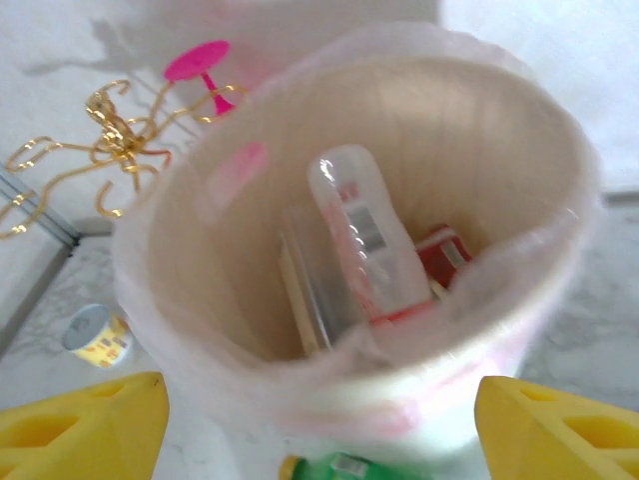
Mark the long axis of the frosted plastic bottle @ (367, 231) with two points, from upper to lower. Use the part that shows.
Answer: (333, 148) and (402, 315)
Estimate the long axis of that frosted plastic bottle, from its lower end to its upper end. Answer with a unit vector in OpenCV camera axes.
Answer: (-0.33, -0.89, 0.32)
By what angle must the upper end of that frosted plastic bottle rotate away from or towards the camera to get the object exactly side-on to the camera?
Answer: turn it 18° towards the camera
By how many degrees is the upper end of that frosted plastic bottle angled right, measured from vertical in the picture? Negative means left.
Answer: -22
